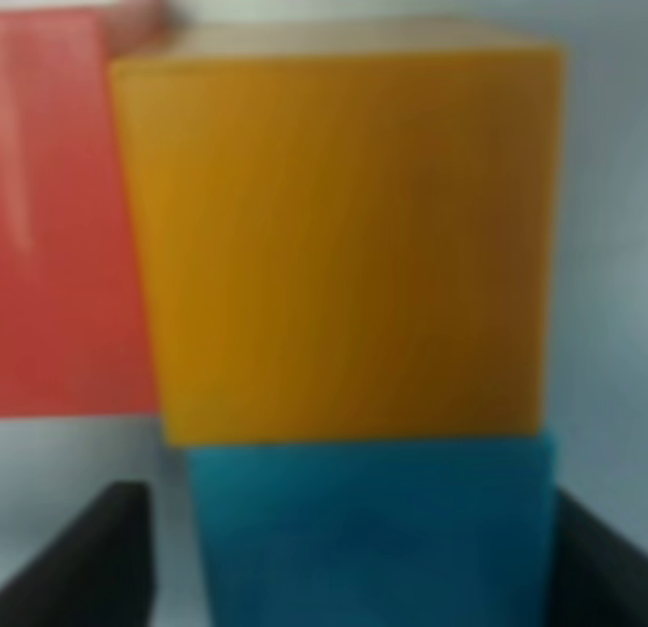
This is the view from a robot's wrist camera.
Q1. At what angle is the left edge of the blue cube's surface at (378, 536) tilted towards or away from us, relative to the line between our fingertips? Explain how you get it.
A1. Normal (right, down, forward): [0.04, 0.41, -0.91]
Line between the fingertips: [1.00, -0.01, 0.05]
Result: away from us by 1°

